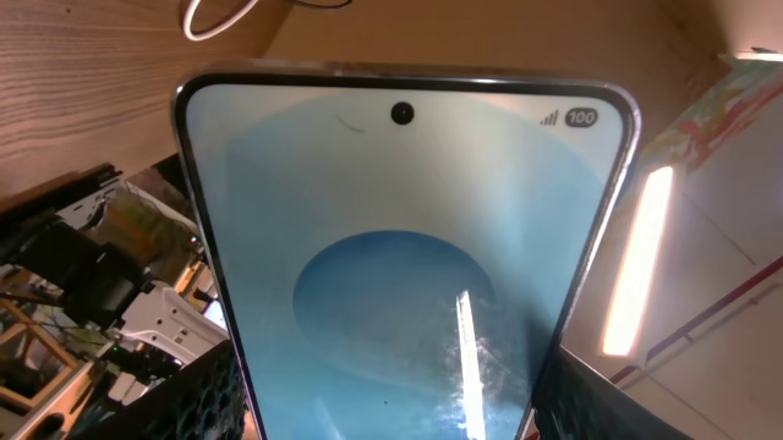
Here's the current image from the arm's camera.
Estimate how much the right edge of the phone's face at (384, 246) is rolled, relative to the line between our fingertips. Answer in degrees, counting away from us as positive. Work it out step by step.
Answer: Normal (right, down, forward): [-0.03, 0.49, -0.87]
Line between the fingertips: [1.00, 0.01, 0.00]
Result: -1
